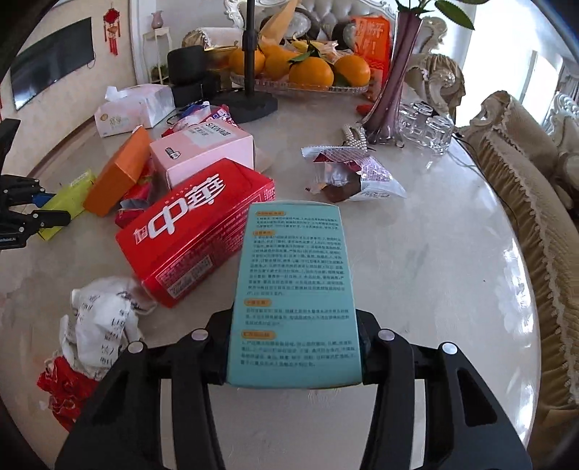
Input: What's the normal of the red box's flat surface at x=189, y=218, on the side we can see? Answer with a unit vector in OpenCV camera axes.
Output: [0.10, -0.60, -0.80]
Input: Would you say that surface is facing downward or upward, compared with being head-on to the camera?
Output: up
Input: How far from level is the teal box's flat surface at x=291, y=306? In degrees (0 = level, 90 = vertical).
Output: 3°
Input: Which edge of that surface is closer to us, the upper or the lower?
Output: lower
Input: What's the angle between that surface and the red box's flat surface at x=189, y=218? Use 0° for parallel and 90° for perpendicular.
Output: 6°
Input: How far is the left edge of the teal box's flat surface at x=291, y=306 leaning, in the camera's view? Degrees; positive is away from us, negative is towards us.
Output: -1
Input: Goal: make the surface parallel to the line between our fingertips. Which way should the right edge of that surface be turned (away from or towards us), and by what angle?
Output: turn it towards us by 1°
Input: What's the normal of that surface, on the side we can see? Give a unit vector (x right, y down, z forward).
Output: [0.01, -0.64, -0.77]
